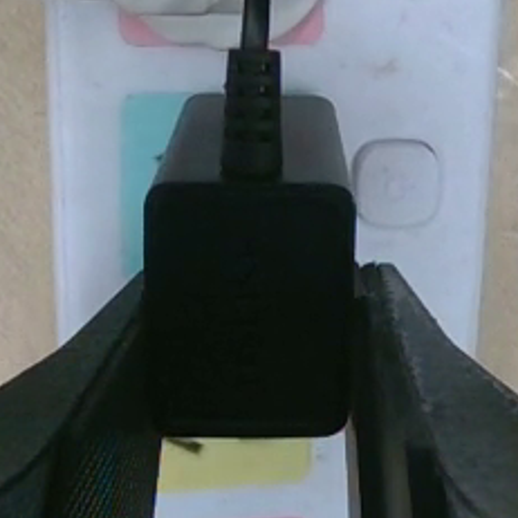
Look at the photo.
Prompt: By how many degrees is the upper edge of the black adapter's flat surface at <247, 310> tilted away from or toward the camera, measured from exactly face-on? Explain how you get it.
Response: Normal (right, down, forward): (0.01, 0.37, -0.93)
Result: 25° toward

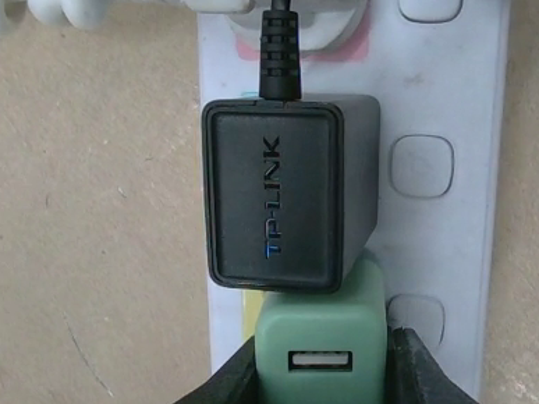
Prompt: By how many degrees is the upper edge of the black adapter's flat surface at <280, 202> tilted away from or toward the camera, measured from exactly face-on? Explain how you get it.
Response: Normal (right, down, forward): (-0.26, 0.18, -0.95)
Result: 11° toward

